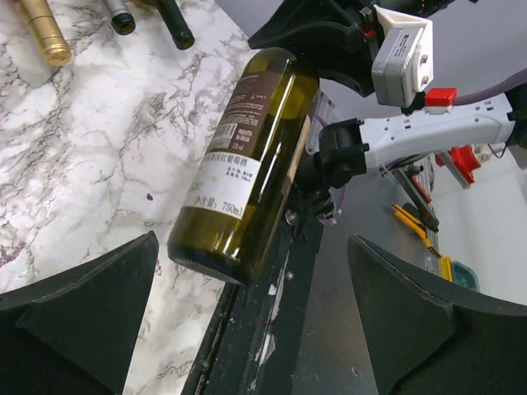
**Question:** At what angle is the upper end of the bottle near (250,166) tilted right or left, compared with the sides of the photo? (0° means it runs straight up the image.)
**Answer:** 21 degrees right

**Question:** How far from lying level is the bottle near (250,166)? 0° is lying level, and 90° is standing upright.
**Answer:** 18 degrees

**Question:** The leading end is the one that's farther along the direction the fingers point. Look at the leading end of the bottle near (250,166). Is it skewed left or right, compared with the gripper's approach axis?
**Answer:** right

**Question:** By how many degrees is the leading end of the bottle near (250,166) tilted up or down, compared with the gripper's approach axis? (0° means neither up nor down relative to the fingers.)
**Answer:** 20 degrees up

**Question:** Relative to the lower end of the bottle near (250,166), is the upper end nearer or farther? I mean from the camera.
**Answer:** farther

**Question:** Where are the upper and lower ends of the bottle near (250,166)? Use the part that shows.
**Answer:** (293,51) and (209,275)

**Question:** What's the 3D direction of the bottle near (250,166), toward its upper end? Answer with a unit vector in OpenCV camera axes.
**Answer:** (0.31, -0.89, 0.33)

